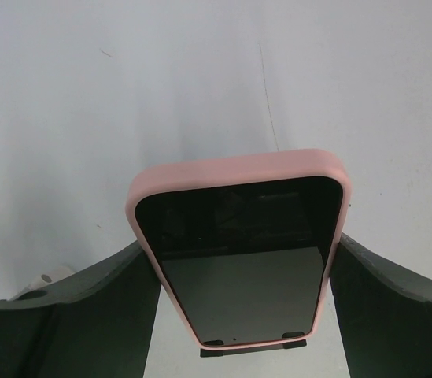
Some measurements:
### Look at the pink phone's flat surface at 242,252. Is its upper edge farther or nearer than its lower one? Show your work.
Normal (right, down, forward): (0.00, 0.71, -0.71)
Result: Nearer

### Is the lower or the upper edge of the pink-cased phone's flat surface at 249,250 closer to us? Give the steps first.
Normal (right, down, forward): (0.00, 0.71, -0.71)
Result: The upper edge

